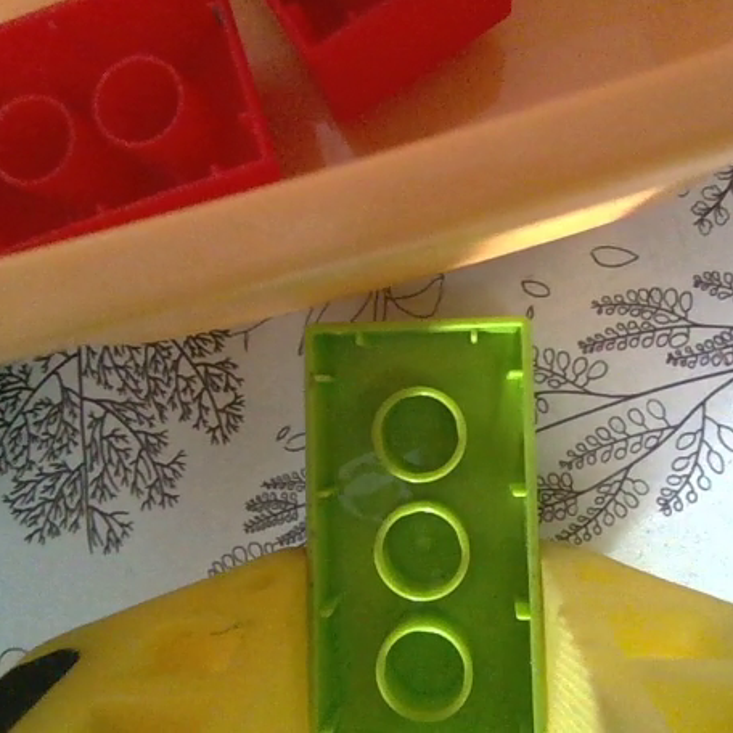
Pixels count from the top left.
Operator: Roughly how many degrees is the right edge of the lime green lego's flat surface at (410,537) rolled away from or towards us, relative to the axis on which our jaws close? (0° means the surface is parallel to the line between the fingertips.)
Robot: Towards by 7°.
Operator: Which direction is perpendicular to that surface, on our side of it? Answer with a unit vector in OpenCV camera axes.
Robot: [-0.20, -0.10, -0.97]
